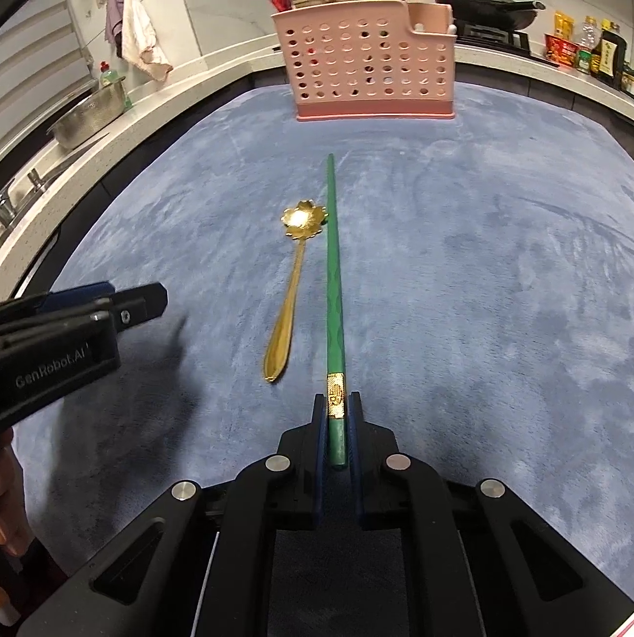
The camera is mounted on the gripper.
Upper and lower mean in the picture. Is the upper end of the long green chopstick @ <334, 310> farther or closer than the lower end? Farther
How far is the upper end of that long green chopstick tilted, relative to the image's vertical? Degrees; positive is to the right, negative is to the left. -2
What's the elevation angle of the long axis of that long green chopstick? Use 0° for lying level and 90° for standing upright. 1°
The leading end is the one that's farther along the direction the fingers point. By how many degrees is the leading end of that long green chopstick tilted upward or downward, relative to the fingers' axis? Upward by 44°
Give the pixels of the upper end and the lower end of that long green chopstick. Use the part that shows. <330, 154> and <339, 468>
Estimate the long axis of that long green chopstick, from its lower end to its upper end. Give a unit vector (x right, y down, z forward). (0.01, -0.84, 0.55)
